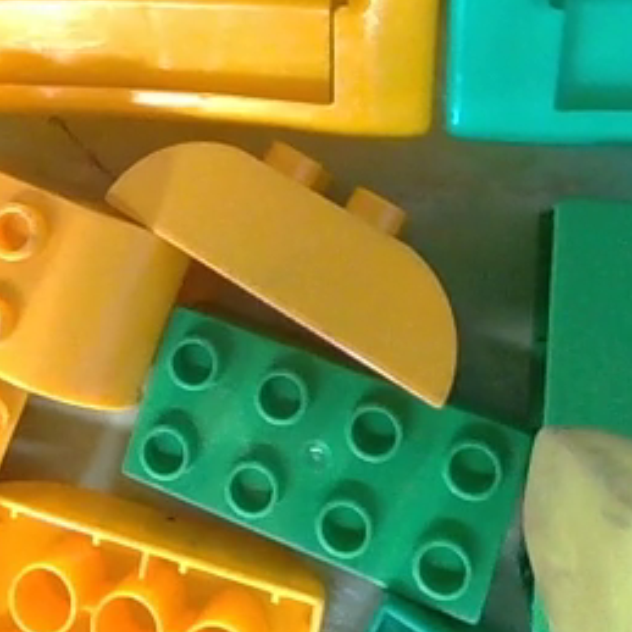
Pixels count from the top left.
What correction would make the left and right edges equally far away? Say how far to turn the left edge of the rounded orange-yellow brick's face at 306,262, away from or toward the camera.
turn it 8 deg toward the camera
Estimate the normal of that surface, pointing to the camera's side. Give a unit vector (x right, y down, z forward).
(-0.13, 0.01, -0.99)
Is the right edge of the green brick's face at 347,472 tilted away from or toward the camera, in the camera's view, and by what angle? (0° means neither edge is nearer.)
8 deg toward the camera
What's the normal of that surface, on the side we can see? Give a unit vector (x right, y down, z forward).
(-0.16, 0.03, -0.99)
